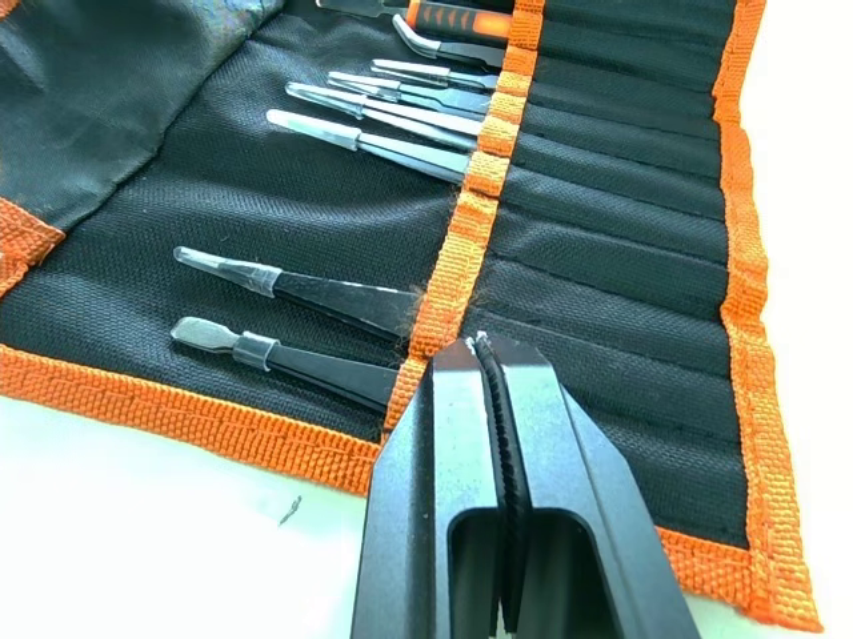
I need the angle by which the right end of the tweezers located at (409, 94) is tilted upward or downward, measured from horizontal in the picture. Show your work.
Ends: right (488, 109); left (328, 78)
Result: 11 degrees down
